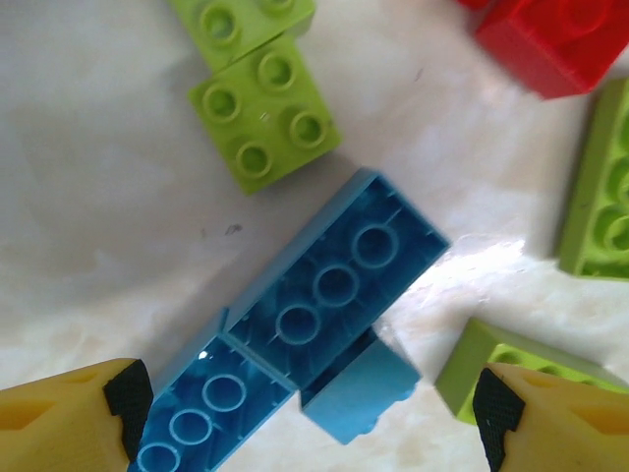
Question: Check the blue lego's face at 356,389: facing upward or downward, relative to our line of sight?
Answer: down

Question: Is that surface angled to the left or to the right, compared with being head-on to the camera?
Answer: right

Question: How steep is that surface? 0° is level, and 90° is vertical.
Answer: 6°

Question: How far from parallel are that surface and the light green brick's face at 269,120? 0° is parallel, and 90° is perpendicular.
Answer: 6°

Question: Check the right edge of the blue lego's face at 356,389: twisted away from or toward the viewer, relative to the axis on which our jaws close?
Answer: away

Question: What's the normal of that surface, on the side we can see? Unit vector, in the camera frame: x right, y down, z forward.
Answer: x=0.19, y=0.26, z=-0.95

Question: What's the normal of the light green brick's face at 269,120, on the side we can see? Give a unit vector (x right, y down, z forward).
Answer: x=0.11, y=0.20, z=-0.97

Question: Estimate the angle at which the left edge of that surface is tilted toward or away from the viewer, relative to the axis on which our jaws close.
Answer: 6° toward

